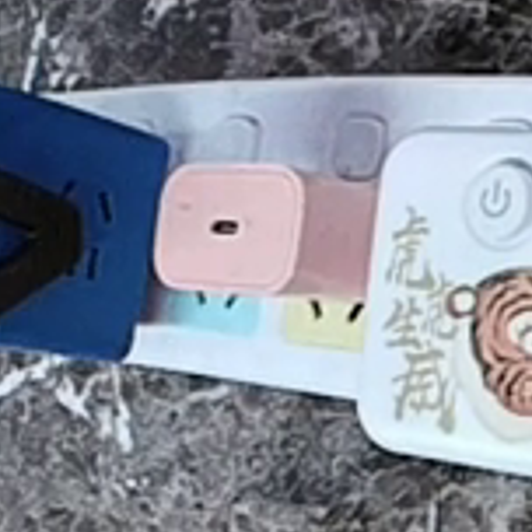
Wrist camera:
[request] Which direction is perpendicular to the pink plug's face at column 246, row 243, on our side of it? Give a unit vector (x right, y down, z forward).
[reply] [-0.66, -0.10, -0.75]
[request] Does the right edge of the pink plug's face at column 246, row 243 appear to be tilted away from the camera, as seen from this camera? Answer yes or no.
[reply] no
